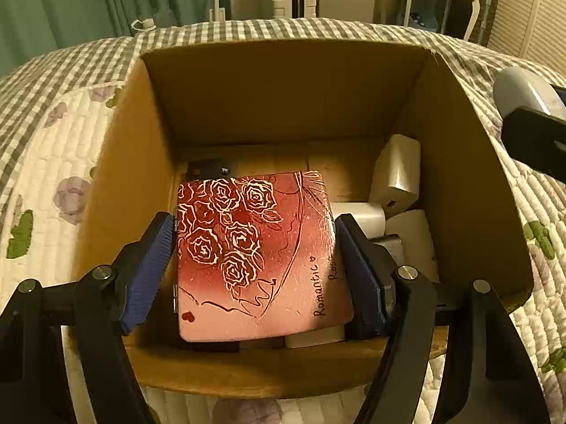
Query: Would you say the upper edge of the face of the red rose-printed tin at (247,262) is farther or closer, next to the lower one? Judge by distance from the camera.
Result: farther
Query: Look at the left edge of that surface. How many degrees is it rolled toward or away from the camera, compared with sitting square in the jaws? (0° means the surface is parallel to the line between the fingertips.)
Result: away from the camera by 1°
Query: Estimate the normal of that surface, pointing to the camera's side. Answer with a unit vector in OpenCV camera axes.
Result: (0.10, -0.40, -0.91)
